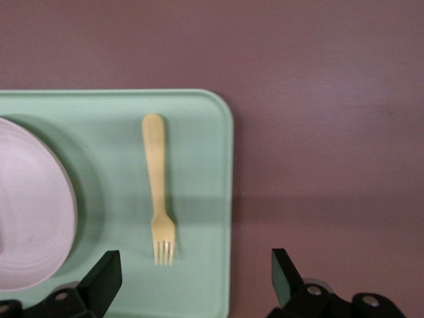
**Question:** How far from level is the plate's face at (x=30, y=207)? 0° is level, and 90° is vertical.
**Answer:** 1 deg

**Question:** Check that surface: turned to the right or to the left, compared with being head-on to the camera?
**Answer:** to the left

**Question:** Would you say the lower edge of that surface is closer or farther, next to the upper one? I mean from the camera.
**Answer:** farther

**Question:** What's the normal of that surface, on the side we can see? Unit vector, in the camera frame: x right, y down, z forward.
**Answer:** (-0.12, 0.18, -0.98)

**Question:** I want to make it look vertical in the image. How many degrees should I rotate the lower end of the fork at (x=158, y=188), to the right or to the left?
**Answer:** turn it 5 deg to the left

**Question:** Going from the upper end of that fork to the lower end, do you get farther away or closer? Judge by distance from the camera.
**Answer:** farther away

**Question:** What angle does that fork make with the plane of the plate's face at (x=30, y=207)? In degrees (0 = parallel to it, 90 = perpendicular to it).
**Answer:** 0 deg

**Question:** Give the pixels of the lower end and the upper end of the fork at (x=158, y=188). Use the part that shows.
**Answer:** (x=165, y=265) and (x=152, y=114)

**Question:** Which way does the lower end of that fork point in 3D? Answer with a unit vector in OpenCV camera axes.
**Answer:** (0.04, 0.98, 0.18)

